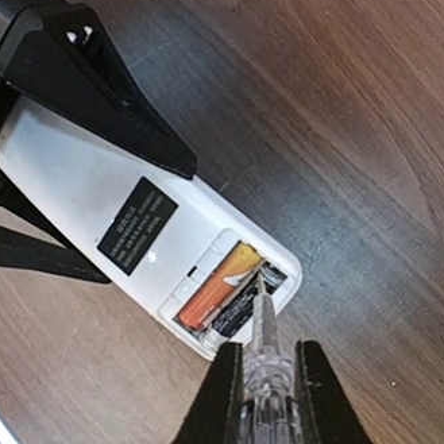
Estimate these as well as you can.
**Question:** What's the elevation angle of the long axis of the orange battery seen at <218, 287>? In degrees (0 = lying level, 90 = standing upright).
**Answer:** 22°

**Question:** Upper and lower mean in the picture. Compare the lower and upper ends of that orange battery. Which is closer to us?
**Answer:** upper

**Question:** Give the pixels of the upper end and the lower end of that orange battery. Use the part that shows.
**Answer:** <253, 248> and <183, 324>

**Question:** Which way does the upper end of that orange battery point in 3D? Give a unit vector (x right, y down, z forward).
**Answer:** [0.61, -0.72, -0.34]

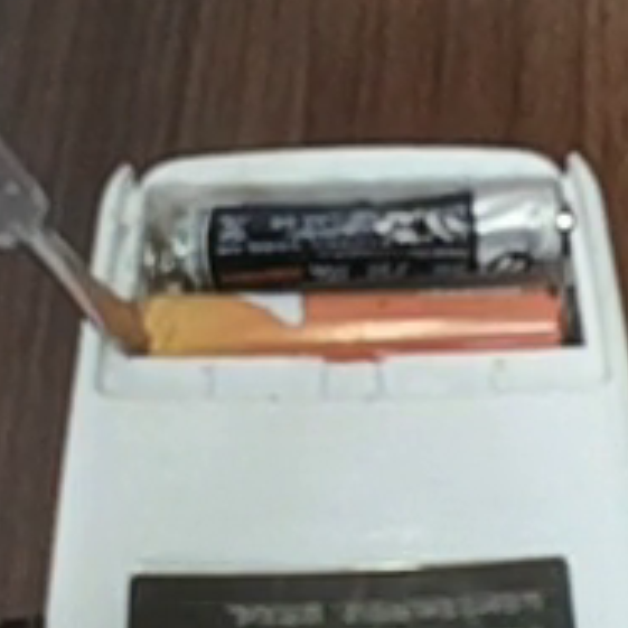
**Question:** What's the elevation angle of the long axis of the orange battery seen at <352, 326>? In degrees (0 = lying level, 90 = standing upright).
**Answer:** 24°

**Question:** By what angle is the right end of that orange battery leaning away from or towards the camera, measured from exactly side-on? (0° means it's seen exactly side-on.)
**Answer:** towards by 1°

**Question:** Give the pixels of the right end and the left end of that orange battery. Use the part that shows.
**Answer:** <562, 317> and <142, 331>

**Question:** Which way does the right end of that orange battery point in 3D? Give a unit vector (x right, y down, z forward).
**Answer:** [1.00, -0.03, -0.05]

